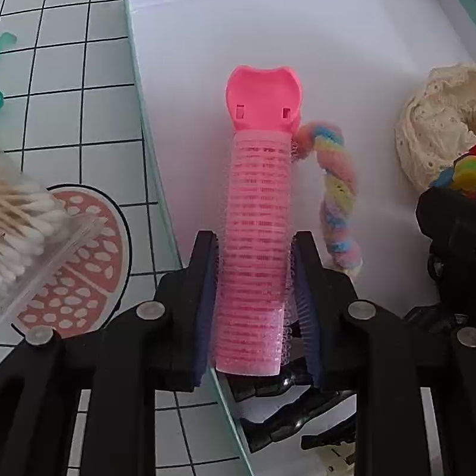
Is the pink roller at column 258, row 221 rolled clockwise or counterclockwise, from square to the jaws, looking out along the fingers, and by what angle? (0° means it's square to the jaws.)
5° clockwise
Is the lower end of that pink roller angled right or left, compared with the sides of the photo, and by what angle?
4° left
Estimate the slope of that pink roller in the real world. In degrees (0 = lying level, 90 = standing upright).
5°
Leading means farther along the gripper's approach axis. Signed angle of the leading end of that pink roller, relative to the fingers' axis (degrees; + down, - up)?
-58
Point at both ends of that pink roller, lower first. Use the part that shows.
column 247, row 375 and column 268, row 66
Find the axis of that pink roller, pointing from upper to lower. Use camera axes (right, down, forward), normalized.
[-0.08, 1.00, -0.05]
